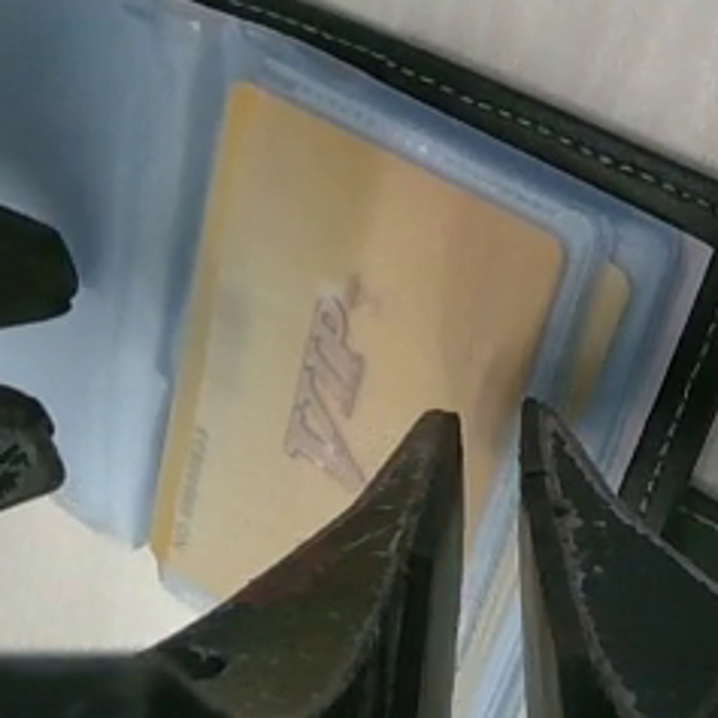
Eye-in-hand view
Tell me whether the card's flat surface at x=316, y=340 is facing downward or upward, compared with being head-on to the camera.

down

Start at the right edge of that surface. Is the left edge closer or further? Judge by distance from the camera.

further

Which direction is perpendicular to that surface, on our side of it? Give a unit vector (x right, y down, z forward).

[-0.59, 0.28, -0.75]

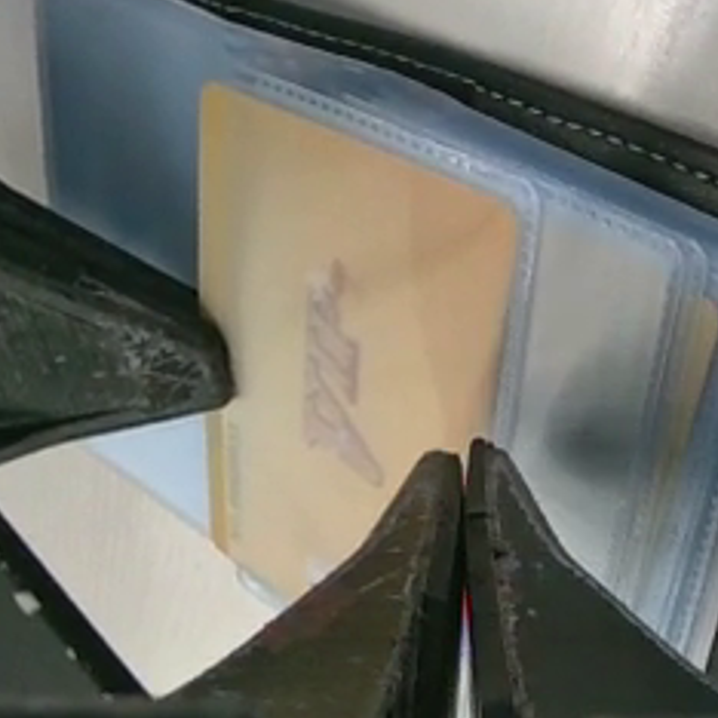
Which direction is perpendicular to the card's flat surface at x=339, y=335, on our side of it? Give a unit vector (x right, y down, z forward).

[-0.70, 0.31, -0.64]

